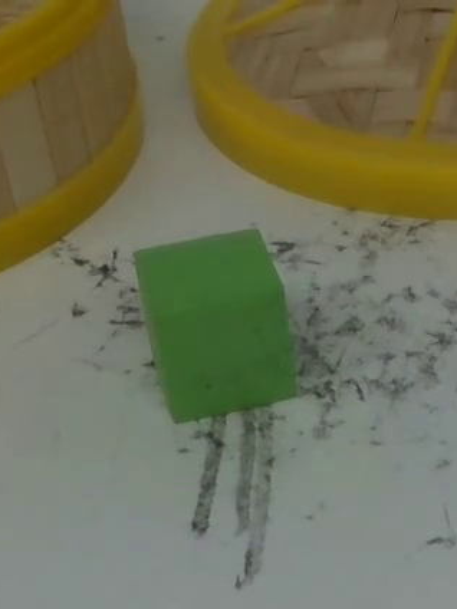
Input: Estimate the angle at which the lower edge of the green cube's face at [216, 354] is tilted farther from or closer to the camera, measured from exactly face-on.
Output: 29° farther from the camera
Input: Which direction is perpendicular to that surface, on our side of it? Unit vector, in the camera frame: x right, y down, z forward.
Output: x=0.12, y=0.45, z=-0.89
